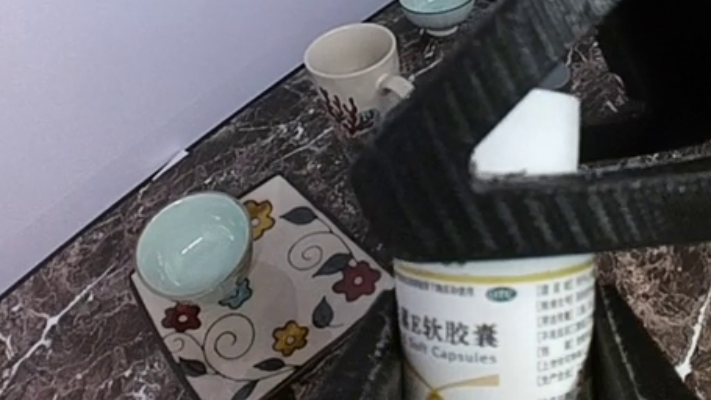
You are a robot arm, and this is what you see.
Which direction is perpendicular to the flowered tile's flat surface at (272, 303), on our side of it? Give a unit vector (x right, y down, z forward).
[-0.25, -0.64, -0.73]

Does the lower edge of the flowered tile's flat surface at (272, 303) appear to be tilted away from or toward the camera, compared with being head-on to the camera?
Toward.

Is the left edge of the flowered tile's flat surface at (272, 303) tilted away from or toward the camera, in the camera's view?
Away.

